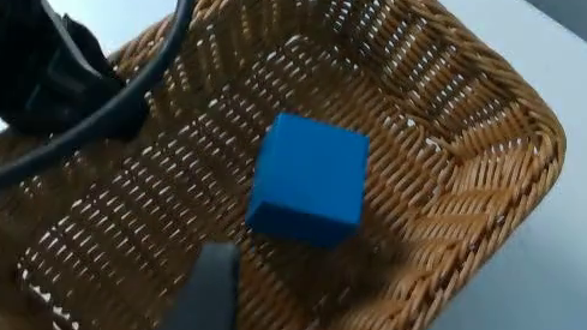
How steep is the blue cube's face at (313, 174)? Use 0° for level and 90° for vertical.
4 deg

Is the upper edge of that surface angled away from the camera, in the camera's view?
Yes

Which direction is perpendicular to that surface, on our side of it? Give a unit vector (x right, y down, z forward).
(0.09, -0.38, -0.92)

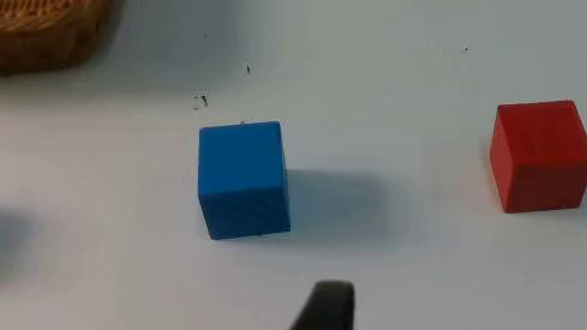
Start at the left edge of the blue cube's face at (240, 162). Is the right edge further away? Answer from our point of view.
No

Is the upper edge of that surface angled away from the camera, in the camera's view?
Yes

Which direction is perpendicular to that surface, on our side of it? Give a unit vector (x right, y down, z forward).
(-0.08, -0.62, -0.78)

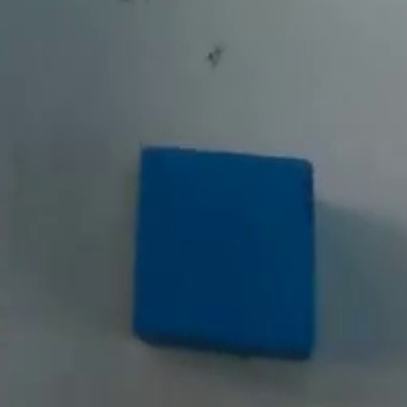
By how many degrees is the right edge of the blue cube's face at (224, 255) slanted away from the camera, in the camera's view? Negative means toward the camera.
-1

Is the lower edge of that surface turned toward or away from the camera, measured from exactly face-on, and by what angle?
10 deg toward

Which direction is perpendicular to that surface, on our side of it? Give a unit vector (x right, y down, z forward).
(-0.02, -0.21, -0.98)

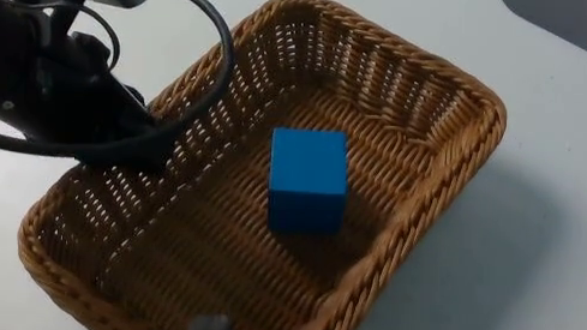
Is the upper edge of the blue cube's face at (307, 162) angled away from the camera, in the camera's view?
Yes

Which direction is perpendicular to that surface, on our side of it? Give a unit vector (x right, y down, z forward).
(0.02, -0.59, -0.81)

